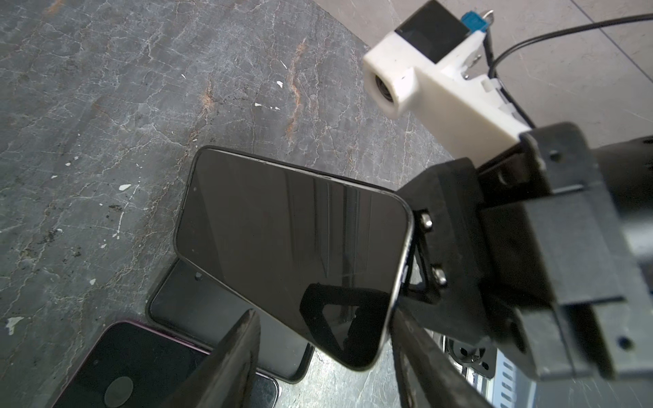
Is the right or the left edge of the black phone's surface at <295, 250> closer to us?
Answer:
right
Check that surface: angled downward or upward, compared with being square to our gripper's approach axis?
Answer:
up
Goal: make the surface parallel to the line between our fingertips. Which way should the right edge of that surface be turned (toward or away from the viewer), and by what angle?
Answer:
turn it away from the viewer by 24°
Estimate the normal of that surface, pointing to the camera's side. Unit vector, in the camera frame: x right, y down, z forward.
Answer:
[-0.40, -0.08, -0.91]
